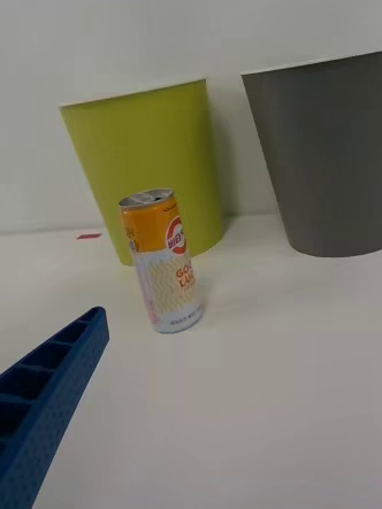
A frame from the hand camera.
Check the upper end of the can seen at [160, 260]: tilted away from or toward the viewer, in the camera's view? toward the viewer
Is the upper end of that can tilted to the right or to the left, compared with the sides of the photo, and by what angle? to the left by 13 degrees
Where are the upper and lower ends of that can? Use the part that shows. [144, 191] and [177, 331]
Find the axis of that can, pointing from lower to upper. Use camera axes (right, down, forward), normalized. x=-0.21, y=-0.91, z=-0.35
